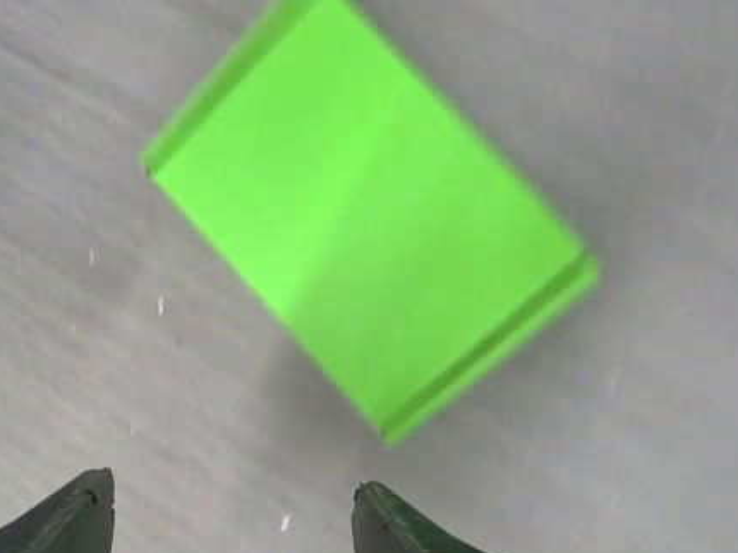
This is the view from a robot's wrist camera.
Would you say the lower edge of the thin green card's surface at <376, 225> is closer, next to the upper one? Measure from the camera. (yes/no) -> Yes.
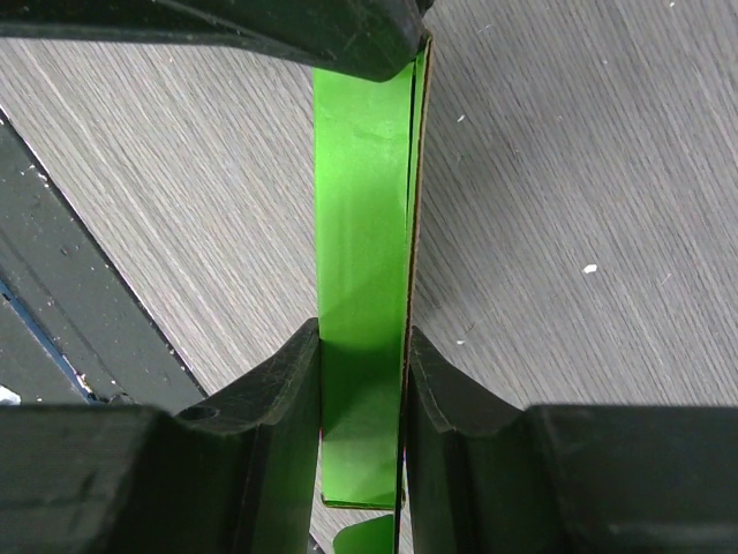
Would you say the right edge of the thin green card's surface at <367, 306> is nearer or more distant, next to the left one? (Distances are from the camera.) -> Nearer.
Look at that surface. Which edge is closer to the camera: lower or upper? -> The upper edge.
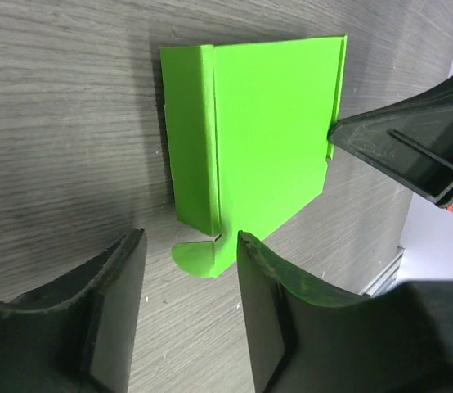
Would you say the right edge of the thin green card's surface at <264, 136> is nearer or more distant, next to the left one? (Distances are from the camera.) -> More distant.
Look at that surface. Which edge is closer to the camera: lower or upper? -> The upper edge.
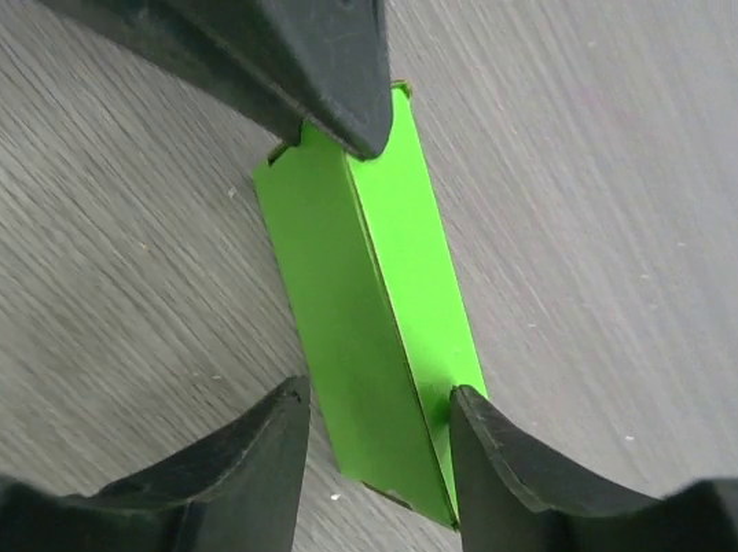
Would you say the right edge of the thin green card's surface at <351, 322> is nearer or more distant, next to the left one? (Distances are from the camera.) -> Nearer.
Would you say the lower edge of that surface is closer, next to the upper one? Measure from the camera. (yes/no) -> No.
